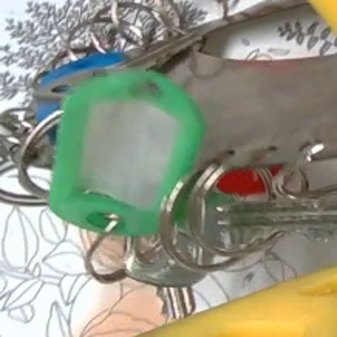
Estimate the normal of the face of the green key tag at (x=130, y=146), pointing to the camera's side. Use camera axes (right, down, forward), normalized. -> (-0.20, 0.67, -0.71)
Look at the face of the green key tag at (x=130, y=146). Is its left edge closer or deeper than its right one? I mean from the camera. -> deeper
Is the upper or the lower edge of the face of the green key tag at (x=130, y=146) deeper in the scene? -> lower
